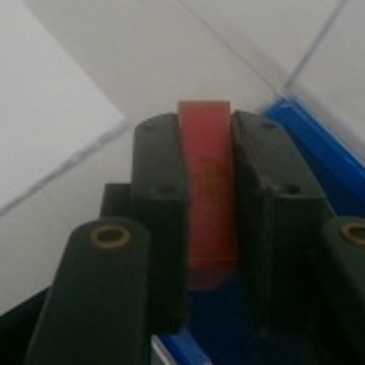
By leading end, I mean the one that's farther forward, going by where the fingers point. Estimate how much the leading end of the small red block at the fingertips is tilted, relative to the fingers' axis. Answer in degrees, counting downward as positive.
-41
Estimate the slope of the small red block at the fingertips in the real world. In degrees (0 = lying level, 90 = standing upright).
3°.
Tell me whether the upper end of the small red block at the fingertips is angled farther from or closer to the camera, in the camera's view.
Farther.
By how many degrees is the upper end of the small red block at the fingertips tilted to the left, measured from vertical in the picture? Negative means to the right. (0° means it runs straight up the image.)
2
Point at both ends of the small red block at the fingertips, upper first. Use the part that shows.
<206, 100> and <214, 289>
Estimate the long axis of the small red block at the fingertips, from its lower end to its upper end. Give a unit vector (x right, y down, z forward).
(-0.01, -0.91, 0.41)
